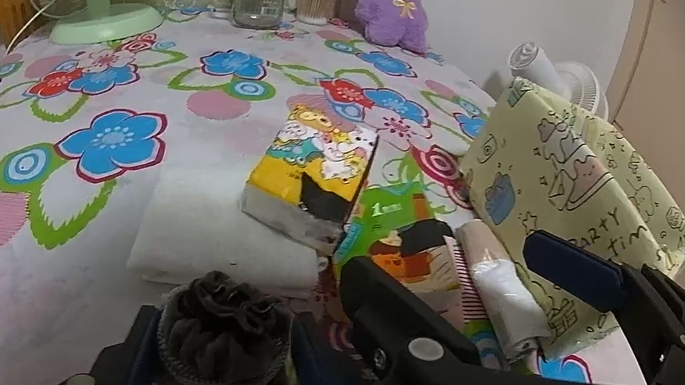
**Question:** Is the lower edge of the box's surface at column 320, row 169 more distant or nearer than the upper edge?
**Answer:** Nearer.

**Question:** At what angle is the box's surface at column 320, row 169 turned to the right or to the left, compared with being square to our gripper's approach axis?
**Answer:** 10° to the right.

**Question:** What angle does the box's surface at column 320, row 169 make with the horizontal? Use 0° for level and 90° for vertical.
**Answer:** 14°.

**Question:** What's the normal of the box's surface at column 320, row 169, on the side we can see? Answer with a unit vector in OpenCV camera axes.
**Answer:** [0.40, -0.56, -0.72]

